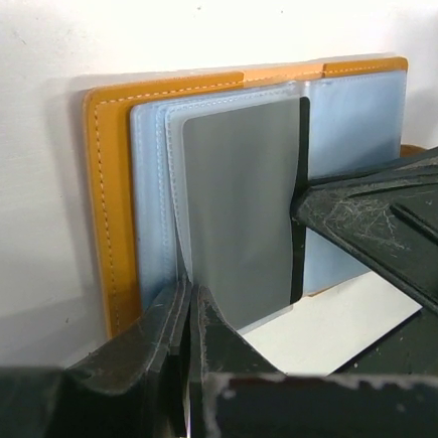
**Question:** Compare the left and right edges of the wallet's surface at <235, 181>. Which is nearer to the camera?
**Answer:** left

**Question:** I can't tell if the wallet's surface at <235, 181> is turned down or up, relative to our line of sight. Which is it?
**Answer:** down

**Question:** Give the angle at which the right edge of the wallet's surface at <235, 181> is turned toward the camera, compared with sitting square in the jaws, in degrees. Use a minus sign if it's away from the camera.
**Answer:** -38

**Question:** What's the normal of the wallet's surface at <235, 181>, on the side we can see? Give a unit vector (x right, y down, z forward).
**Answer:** (0.63, 0.26, -0.74)

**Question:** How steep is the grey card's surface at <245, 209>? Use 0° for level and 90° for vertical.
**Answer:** 1 deg

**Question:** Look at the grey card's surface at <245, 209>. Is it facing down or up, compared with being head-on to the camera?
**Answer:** down

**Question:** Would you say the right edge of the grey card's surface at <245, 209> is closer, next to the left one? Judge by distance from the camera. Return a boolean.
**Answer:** false

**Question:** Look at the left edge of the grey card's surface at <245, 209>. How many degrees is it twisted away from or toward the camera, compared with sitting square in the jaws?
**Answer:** toward by 38 deg

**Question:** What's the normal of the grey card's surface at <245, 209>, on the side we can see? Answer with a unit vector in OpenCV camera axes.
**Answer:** (0.63, 0.26, -0.73)

